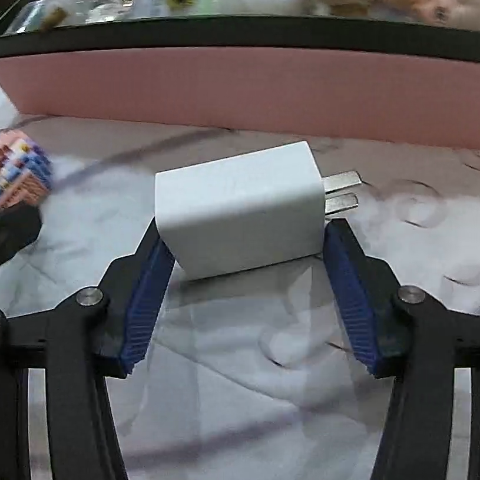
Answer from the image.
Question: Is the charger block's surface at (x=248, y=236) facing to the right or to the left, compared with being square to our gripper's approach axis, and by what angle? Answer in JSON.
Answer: {"direction": "right", "degrees": 10}

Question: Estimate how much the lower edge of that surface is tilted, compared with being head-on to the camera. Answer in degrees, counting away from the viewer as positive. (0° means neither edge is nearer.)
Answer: 57

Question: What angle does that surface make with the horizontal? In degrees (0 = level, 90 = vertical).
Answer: 83 deg

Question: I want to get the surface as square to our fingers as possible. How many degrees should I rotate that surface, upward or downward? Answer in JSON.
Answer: {"turn": "up", "degrees": 26}

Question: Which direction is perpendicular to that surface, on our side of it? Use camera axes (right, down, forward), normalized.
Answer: [0.14, 0.83, -0.54]

